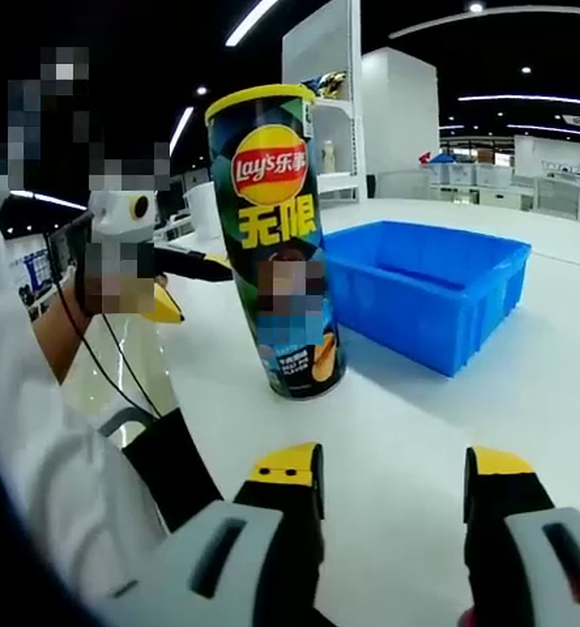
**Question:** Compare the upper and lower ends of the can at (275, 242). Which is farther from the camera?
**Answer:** lower

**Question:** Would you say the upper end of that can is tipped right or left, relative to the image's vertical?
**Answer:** left

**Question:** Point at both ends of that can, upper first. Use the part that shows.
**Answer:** (259, 87) and (316, 395)

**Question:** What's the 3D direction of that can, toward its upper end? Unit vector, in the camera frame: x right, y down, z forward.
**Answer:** x=-0.24, y=-0.86, z=-0.45

